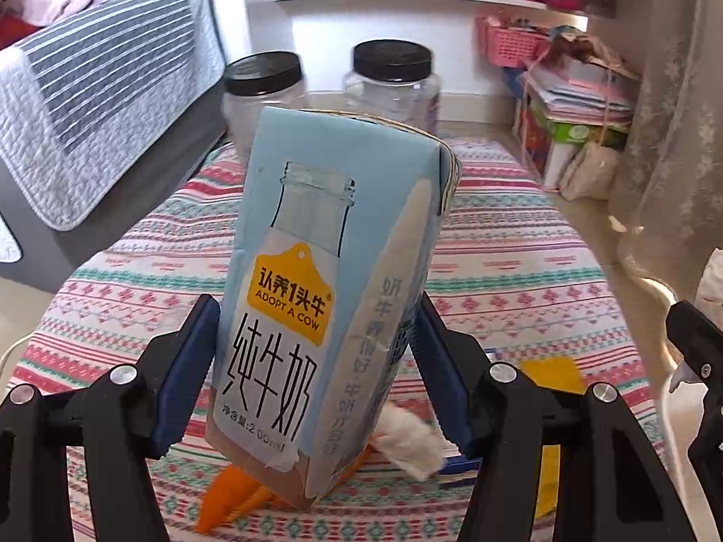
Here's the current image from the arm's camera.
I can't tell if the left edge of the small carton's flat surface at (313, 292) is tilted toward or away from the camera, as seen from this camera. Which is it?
away
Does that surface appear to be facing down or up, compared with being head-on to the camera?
down
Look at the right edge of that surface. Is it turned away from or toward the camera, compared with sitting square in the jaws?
toward
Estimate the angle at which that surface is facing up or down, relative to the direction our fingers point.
16° up
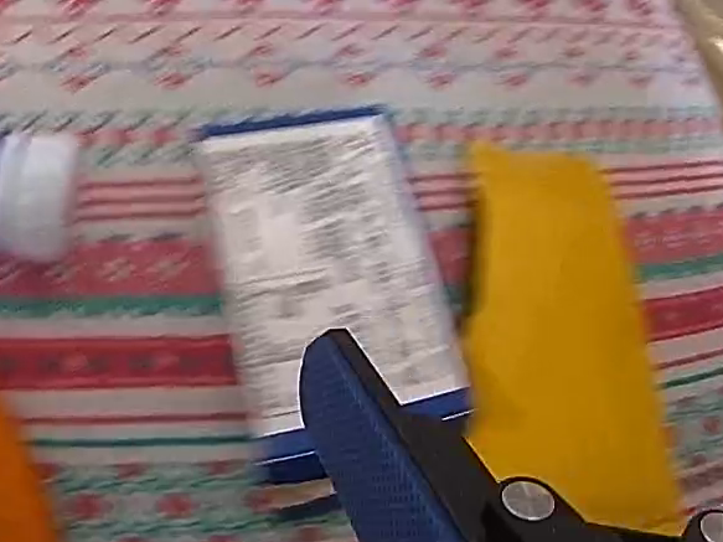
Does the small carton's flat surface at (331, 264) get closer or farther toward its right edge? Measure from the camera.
farther
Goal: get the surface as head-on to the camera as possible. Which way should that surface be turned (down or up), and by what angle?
turn it 23° down
